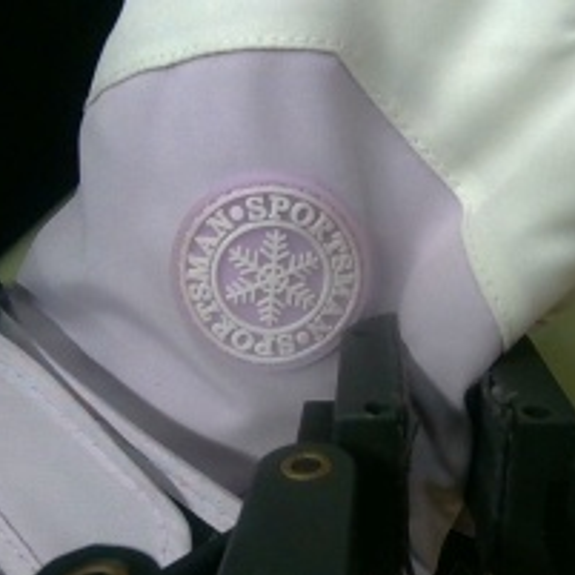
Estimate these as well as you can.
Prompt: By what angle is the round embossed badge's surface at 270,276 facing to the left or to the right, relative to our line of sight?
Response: to the left by 9°

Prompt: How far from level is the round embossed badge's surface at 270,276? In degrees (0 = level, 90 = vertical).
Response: 47°

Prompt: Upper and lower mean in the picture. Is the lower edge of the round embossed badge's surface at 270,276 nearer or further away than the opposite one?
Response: further away

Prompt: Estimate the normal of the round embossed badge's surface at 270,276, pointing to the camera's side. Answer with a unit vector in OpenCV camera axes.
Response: (-0.13, 0.20, -0.97)

